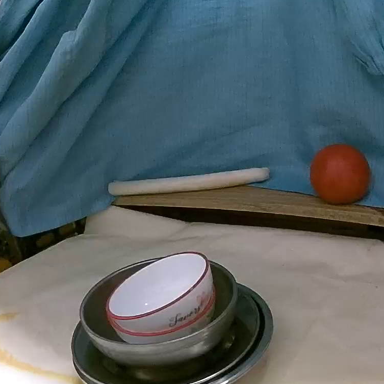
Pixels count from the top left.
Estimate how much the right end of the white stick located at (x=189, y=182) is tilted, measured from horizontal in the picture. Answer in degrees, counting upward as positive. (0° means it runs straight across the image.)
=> 6
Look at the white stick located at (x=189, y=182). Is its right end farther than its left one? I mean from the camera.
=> no
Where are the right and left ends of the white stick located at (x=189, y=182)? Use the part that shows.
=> (x=269, y=176) and (x=109, y=193)
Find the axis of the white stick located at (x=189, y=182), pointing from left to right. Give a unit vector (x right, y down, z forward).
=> x=0.95, y=-0.09, z=-0.29
